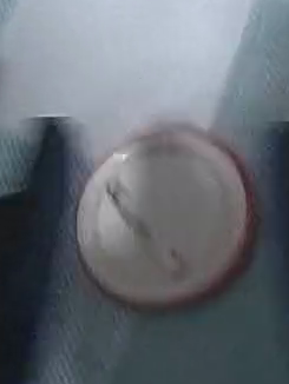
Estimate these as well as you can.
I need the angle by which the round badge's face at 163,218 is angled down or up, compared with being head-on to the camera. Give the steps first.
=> Normal (right, down, forward): x=-0.41, y=-0.25, z=-0.88
Result: 14 degrees up.
